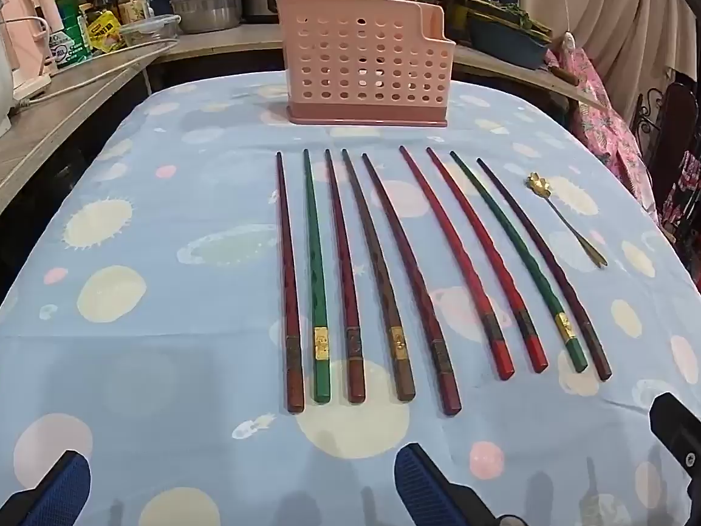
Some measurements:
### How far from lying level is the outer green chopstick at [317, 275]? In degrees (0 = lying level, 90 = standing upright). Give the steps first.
Ends: lower [322, 403]; upper [305, 149]
Axis, upper to lower (right, down, forward): (0.10, 0.68, -0.73)
Up: (0.09, -0.72, -0.68)
Result: 1 degree.

